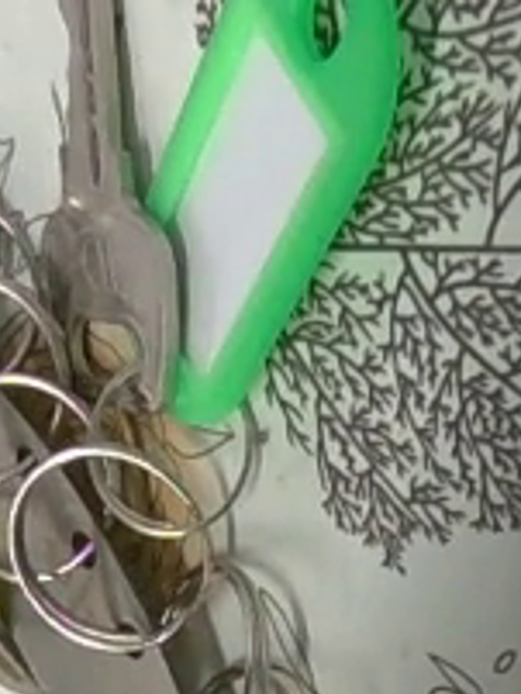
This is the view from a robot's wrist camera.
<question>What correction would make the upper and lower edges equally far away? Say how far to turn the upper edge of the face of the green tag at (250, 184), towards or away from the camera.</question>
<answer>turn it away from the camera by 5°</answer>
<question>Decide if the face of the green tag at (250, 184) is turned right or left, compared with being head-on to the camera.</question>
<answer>left</answer>
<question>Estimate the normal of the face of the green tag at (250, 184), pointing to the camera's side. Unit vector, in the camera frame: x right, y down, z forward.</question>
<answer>(-0.79, 0.12, -0.60)</answer>
